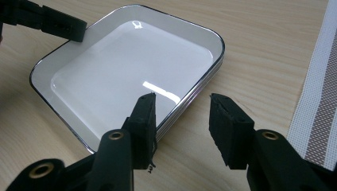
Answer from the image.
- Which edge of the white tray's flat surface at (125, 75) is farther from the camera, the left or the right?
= left
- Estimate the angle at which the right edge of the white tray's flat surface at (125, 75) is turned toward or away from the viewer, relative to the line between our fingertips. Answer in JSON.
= {"direction": "toward", "degrees": 6}
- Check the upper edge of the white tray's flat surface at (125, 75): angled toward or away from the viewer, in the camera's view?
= away
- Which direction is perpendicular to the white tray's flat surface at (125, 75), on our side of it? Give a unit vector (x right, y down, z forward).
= x=-0.10, y=-0.49, z=-0.86
